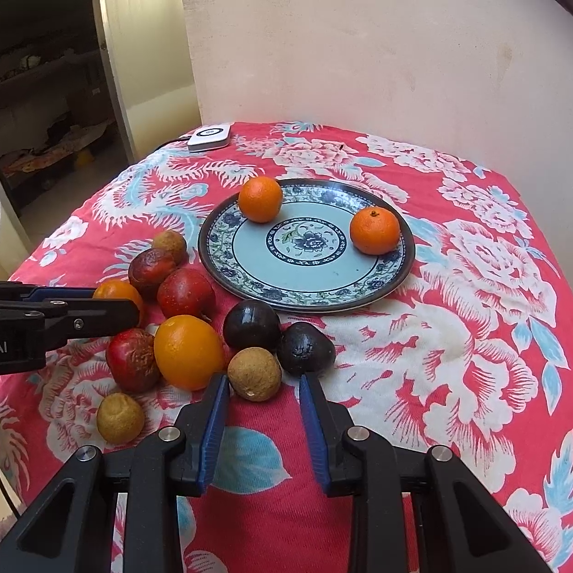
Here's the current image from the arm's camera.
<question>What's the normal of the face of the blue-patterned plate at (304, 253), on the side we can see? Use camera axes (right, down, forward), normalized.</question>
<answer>(-0.02, -0.69, -0.73)</answer>
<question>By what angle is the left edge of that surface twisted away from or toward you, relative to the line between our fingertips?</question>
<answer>Away from me by 4 deg</answer>
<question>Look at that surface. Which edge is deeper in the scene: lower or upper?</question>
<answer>The upper edge</answer>
